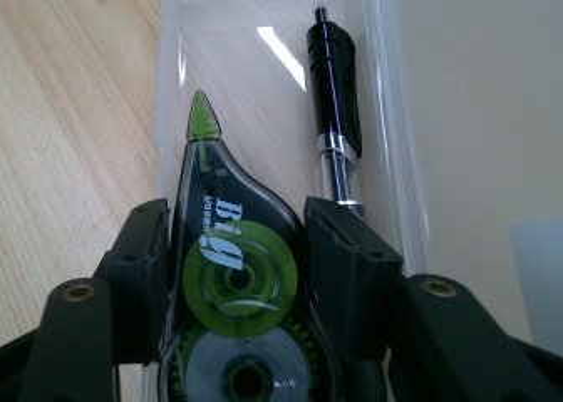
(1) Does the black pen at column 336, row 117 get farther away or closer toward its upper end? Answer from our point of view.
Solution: farther away
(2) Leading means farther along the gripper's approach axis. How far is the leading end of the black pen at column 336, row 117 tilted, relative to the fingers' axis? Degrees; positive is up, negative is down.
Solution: 61
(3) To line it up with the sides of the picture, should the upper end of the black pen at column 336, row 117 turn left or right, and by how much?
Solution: turn it 5 degrees right
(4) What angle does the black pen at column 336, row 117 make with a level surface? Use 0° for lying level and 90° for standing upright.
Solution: 3 degrees
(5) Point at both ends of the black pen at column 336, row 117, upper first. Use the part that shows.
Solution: column 327, row 6 and column 344, row 218
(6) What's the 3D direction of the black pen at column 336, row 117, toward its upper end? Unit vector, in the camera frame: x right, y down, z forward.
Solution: x=-0.04, y=-0.98, z=0.20
